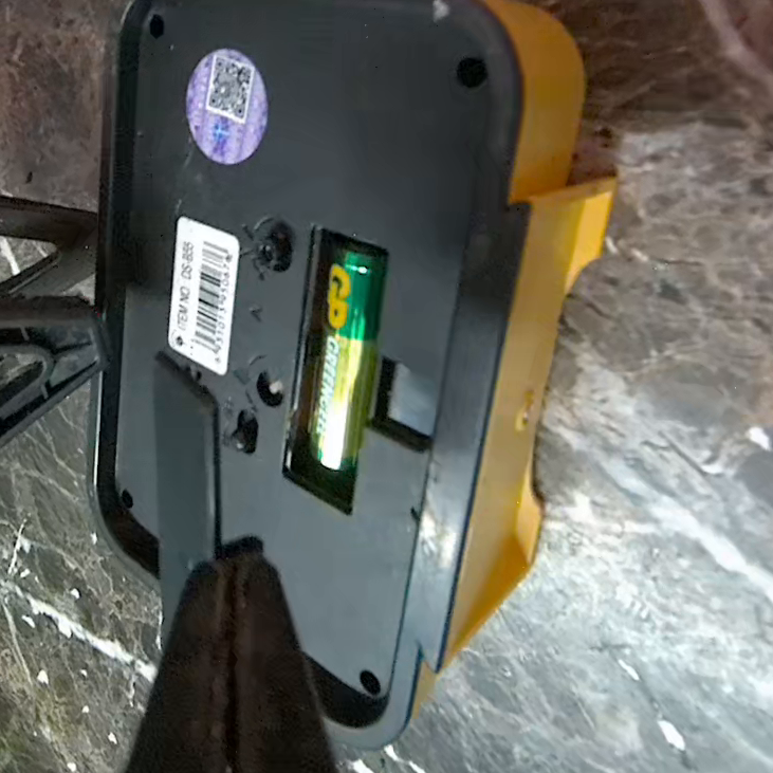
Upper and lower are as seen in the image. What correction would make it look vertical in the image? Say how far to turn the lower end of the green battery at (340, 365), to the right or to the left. turn it to the right by 7°
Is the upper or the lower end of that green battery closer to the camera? the upper end
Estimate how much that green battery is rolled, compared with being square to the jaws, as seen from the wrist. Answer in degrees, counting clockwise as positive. 5
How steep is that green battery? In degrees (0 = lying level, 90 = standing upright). 0°
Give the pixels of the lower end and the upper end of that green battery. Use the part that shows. (322, 504) and (356, 236)
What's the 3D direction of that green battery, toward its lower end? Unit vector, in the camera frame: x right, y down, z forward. [-0.16, 0.88, 0.45]
